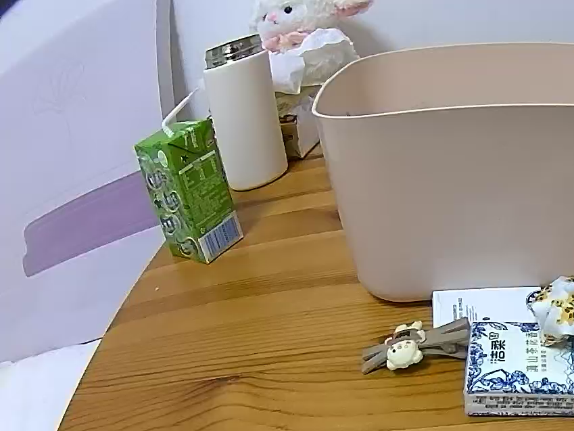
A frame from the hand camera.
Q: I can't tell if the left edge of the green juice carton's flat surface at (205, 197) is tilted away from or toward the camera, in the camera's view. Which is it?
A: Toward
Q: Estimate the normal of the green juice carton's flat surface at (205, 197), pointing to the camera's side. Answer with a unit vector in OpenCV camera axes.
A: (0.64, 0.14, -0.76)
